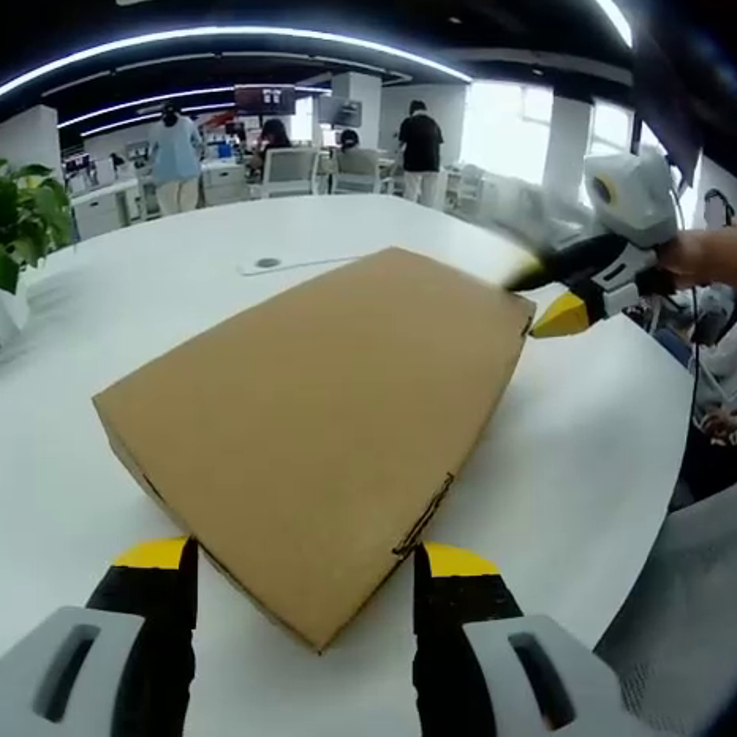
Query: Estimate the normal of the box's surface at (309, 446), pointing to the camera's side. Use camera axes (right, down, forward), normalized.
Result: (0.13, -0.76, -0.64)
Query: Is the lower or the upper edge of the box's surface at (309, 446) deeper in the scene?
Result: Upper.
